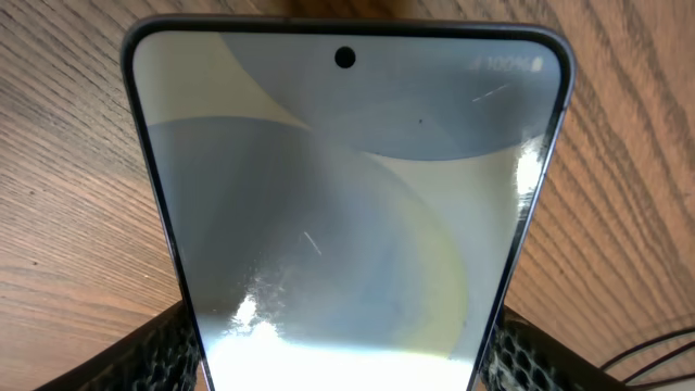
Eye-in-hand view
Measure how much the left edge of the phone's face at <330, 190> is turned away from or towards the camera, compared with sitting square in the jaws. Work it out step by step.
Normal (right, down, forward): [-0.03, 0.48, -0.88]
Line between the fingertips: [1.00, 0.01, 0.00]
Result: 1 degree away

